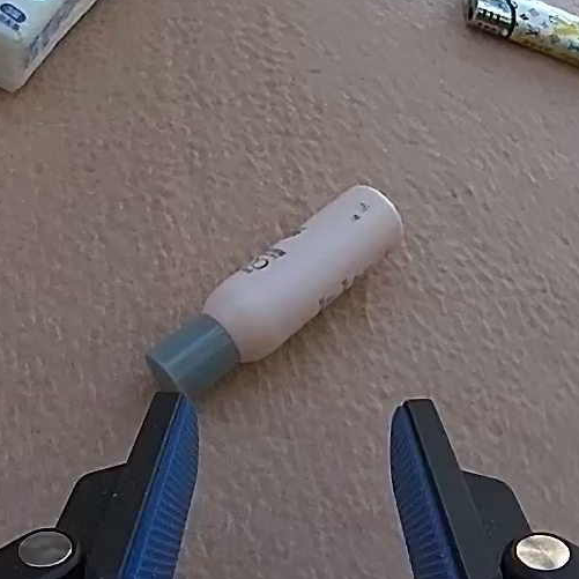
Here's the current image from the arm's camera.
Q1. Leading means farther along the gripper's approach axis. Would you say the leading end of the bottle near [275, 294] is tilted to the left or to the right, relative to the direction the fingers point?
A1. right

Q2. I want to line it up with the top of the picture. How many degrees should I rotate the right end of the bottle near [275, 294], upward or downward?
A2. turn it 39 deg down

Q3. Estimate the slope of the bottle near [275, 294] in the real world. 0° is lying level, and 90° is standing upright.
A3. 6 deg

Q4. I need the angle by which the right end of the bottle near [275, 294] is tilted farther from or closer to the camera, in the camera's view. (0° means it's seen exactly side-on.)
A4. 20 deg farther

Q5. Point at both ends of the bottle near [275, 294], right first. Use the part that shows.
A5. [390, 201] and [160, 385]

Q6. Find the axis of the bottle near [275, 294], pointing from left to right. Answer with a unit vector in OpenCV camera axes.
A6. [0.73, -0.59, 0.34]

